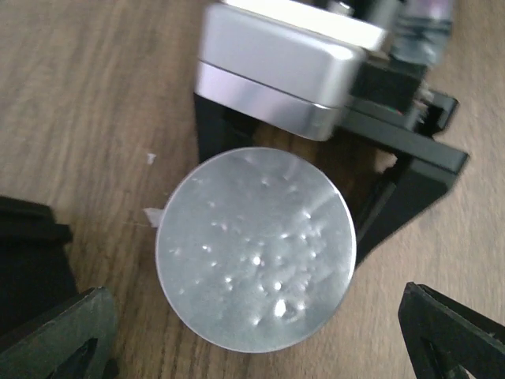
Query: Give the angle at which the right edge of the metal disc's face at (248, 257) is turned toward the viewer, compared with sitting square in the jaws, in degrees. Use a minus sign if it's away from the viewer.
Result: 8
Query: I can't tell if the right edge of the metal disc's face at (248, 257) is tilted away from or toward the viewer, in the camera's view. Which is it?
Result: Toward the viewer
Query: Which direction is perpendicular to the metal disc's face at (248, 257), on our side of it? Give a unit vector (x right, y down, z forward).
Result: [-0.15, -0.27, -0.95]
